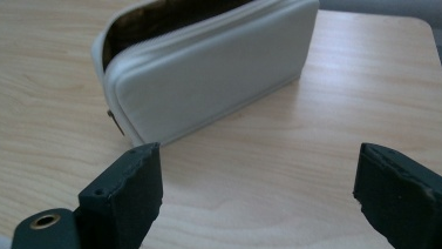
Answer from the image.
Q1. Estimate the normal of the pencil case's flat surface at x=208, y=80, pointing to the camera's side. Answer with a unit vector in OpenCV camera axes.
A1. [0.49, 0.62, -0.61]

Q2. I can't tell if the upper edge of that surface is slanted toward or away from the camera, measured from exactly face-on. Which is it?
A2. Toward

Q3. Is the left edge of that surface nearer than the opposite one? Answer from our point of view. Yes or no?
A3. Yes

